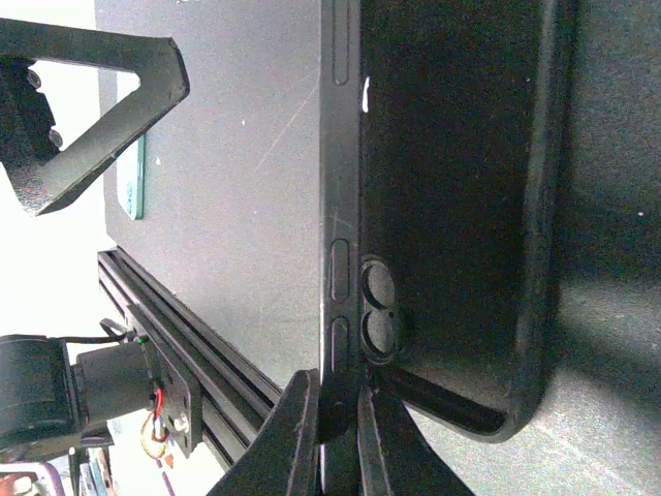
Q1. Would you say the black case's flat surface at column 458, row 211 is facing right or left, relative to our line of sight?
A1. left

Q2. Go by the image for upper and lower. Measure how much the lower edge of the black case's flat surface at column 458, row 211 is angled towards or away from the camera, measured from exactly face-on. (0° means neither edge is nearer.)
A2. 1 degree away

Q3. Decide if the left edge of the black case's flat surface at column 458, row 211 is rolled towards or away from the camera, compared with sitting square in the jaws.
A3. away

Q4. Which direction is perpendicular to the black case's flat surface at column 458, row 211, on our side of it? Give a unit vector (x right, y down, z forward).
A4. [-0.78, 0.08, -0.62]

